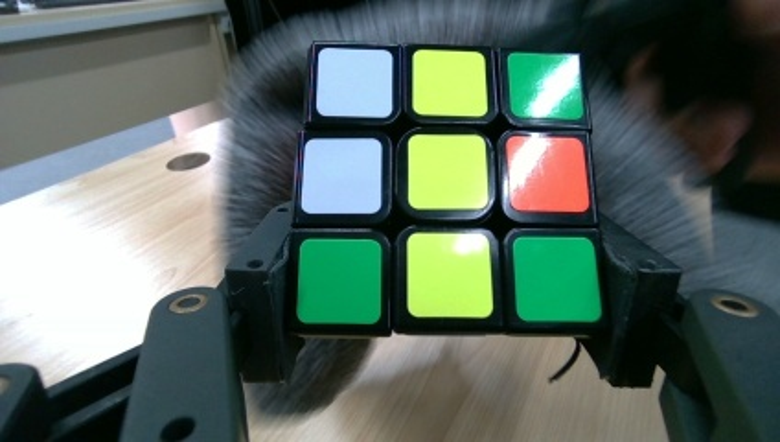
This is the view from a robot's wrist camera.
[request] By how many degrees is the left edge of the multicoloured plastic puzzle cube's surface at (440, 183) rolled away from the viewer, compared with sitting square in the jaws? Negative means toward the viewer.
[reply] 1
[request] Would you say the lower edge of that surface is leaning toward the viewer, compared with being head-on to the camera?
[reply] yes
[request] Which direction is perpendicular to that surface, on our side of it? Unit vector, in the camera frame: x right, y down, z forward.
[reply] x=-0.02, y=-0.22, z=-0.97
